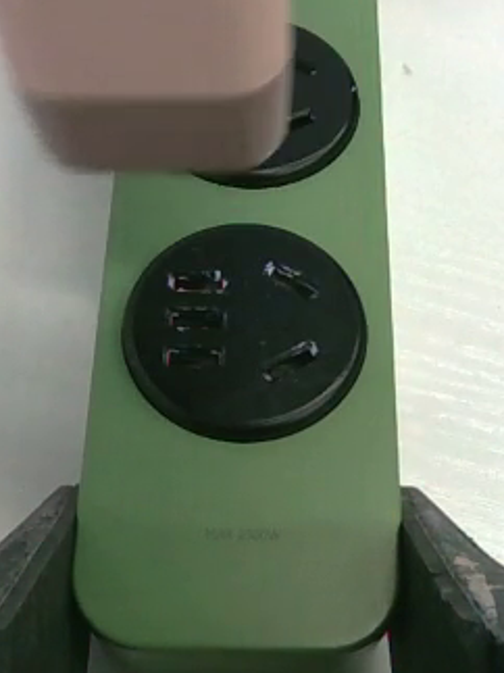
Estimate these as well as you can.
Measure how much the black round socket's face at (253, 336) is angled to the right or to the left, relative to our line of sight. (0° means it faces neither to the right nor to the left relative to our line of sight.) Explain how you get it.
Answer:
Normal (right, down, forward): [0.02, -0.47, -0.88]
Result: 1° right
